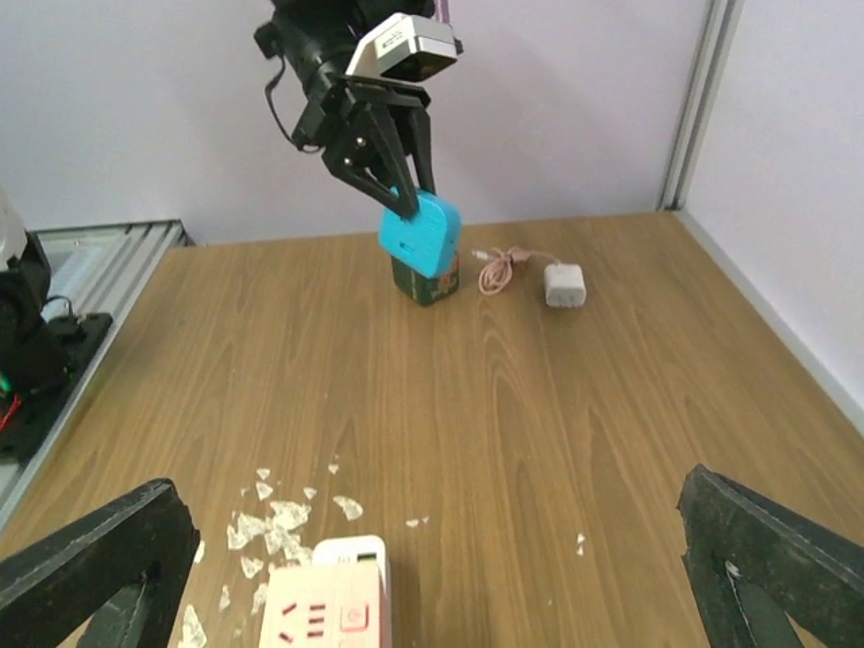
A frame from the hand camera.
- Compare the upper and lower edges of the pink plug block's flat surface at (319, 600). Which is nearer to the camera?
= lower
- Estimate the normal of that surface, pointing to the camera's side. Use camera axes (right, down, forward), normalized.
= [-0.02, -0.78, -0.62]
